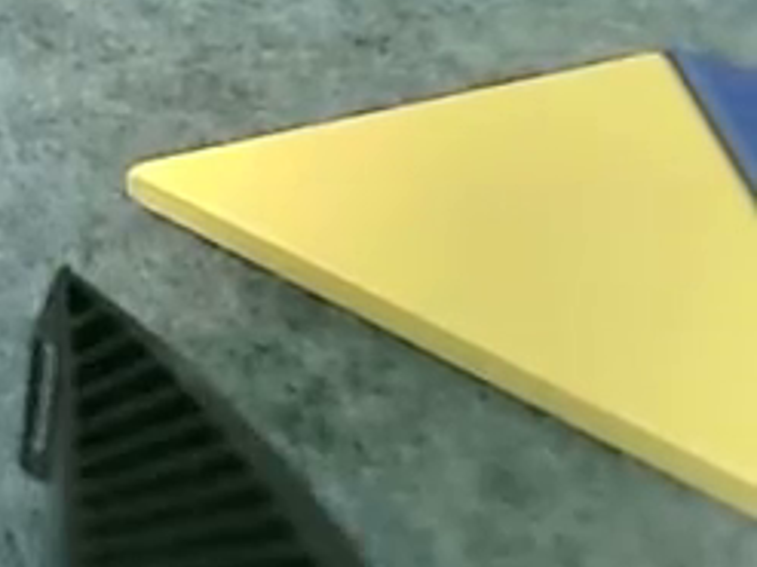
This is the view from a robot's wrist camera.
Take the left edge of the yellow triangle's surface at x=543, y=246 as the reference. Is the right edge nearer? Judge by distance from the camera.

no

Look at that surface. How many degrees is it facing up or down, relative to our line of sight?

28 degrees up

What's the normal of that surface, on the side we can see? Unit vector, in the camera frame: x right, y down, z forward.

x=0.15, y=-0.43, z=-0.89

